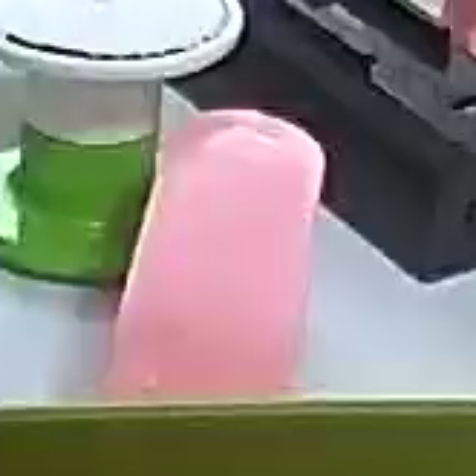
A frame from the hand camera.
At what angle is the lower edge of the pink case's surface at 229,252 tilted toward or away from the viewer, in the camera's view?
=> toward the viewer by 50 deg
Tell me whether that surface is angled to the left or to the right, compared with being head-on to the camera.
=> to the right
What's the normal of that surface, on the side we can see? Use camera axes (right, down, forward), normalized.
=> x=0.14, y=-0.77, z=-0.63
